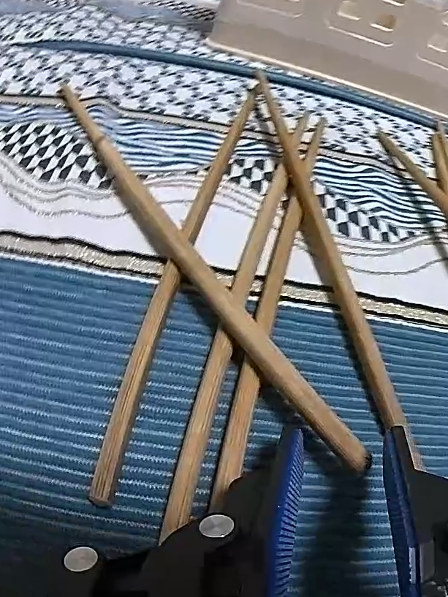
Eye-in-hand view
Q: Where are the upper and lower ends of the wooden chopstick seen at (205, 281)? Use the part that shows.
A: (61, 87) and (366, 468)
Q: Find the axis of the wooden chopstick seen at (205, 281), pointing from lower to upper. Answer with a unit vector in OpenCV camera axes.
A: (-0.58, -0.69, 0.44)
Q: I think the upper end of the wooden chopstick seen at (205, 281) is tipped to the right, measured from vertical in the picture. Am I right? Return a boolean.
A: False
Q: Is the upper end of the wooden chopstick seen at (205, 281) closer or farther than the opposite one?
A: Farther
